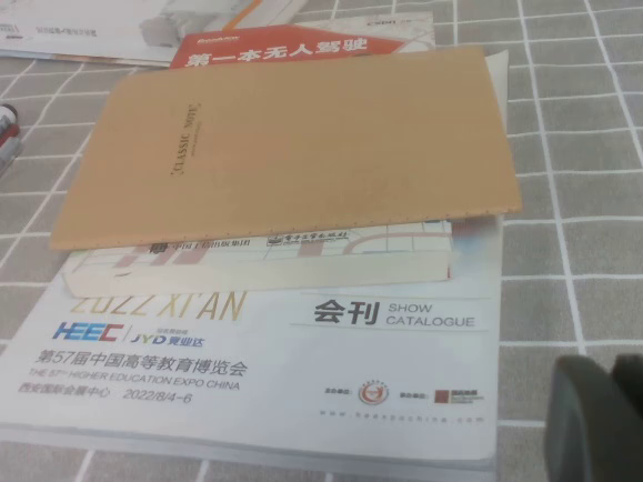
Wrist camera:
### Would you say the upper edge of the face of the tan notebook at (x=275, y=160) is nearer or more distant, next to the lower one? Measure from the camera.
more distant

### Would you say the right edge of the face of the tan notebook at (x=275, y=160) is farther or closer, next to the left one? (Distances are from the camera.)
closer

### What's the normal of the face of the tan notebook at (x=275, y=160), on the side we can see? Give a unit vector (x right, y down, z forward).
x=-0.14, y=-0.69, z=-0.71

